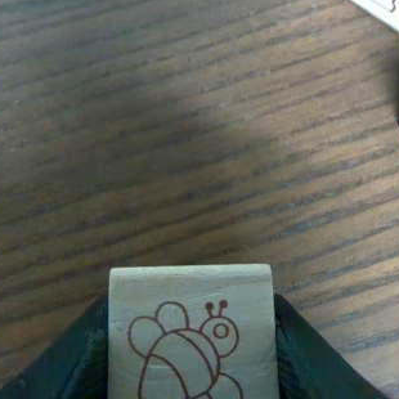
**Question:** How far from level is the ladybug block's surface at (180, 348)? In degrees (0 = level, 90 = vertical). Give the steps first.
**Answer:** Normal (right, down, forward): (0.00, -0.15, -0.99)
Up: (0.07, -0.14, -0.99)
Result: 4 degrees.

